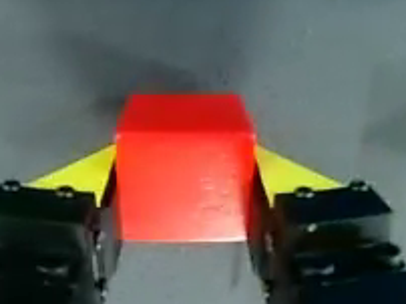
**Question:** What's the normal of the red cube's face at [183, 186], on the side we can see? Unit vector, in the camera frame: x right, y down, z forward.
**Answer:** x=0.05, y=0.36, z=-0.93

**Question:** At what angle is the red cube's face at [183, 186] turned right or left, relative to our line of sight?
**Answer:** 0 degrees.

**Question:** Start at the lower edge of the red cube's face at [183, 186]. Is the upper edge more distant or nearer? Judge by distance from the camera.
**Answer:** Nearer.

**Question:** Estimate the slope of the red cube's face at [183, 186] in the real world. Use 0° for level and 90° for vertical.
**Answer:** 5 degrees.

